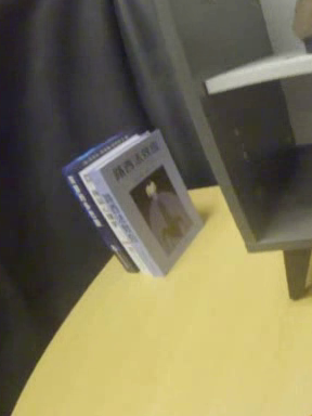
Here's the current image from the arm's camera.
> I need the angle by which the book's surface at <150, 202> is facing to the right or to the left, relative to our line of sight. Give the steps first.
Normal (right, down, forward): x=0.72, y=0.03, z=-0.70
Result: 45° right
